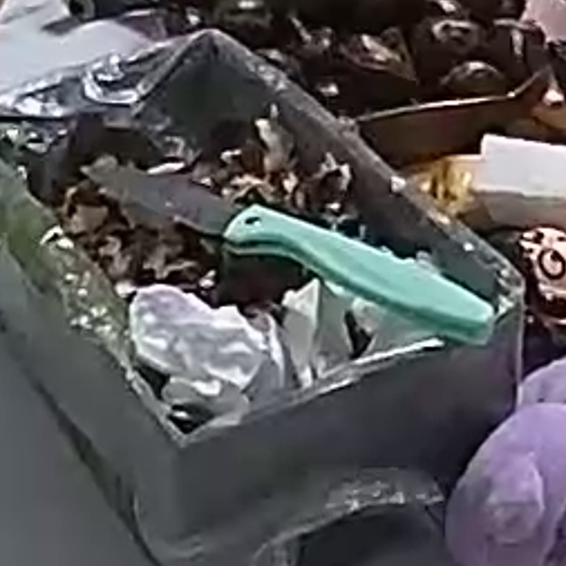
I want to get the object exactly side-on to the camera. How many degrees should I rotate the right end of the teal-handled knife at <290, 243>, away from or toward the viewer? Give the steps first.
Ends: right <494, 318>; left <87, 169>
Axis, left to right (right, down, forward): x=0.73, y=0.29, z=-0.62
Result: Turn it away from the viewer by 40°.

